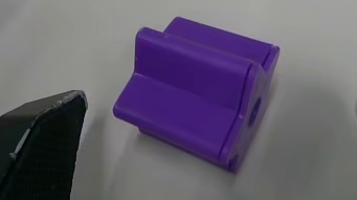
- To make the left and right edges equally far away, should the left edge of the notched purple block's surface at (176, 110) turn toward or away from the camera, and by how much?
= Turn it 13° toward the camera
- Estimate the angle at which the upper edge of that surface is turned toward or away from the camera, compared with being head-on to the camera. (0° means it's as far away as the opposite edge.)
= 28° away
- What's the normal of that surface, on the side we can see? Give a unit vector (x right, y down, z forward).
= (-0.19, -0.48, -0.86)
